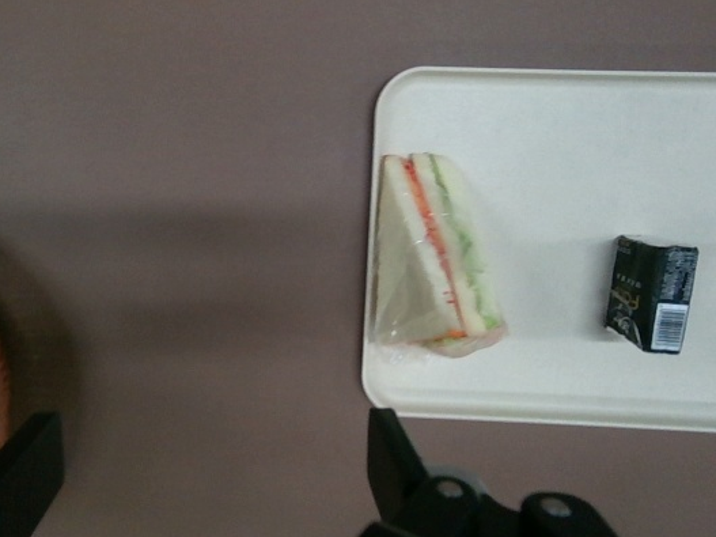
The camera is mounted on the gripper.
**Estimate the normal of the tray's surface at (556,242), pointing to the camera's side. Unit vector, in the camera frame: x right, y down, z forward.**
[0.07, 0.19, -0.98]

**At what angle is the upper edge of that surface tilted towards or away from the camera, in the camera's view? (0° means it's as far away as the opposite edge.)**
towards by 9°

